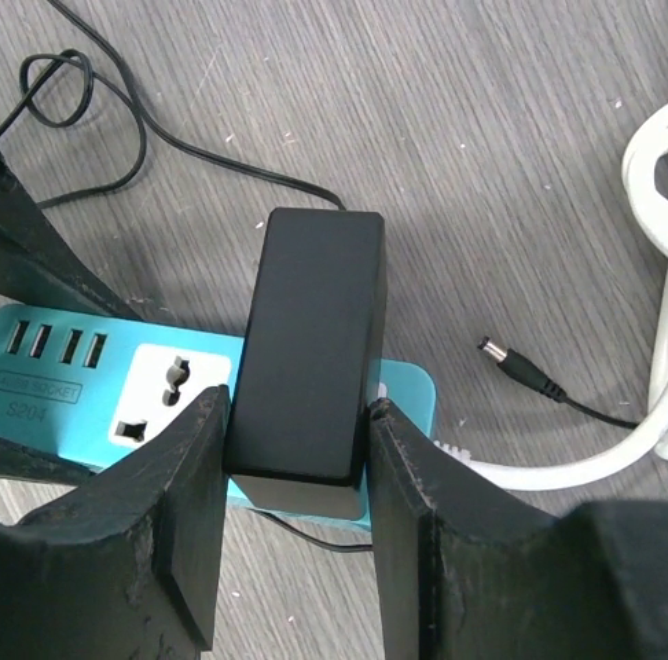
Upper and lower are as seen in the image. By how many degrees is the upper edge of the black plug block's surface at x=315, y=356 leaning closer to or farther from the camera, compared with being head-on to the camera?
Farther by 18 deg
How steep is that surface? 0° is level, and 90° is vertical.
23 deg
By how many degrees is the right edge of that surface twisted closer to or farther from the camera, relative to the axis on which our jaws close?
Closer by 6 deg
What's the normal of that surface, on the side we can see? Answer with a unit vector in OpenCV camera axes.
(-0.07, -0.35, -0.93)
